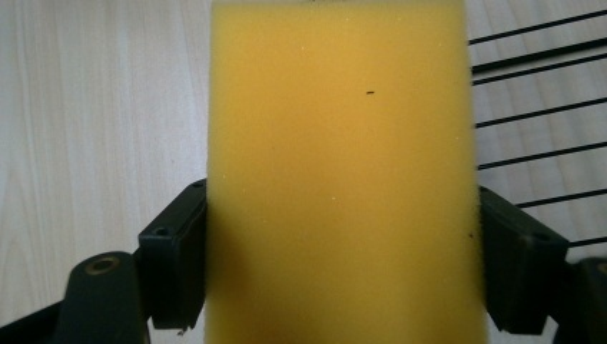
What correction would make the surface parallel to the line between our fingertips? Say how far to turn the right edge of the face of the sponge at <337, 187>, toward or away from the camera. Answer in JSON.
{"turn": "none", "degrees": 0}
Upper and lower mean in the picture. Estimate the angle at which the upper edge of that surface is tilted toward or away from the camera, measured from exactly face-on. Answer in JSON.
{"direction": "none", "degrees": 0}
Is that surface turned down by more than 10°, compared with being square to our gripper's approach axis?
no
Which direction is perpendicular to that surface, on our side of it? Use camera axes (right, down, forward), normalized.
x=0.00, y=-0.04, z=-1.00
